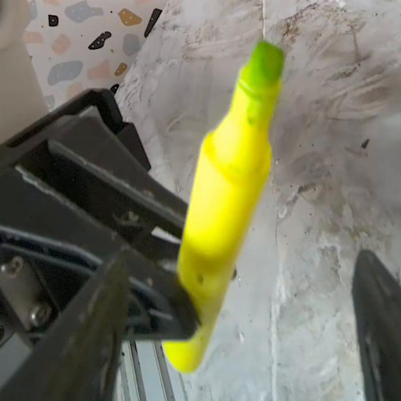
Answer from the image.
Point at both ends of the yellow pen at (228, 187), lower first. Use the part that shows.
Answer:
(182, 372) and (265, 41)
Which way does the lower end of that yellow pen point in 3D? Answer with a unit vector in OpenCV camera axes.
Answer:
[-0.14, 0.63, 0.76]
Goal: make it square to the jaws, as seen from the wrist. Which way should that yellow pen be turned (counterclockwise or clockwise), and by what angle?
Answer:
turn it 11 deg counterclockwise
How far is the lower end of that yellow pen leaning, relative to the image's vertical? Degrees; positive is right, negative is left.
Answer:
-14
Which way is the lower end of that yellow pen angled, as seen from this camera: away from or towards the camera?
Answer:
away
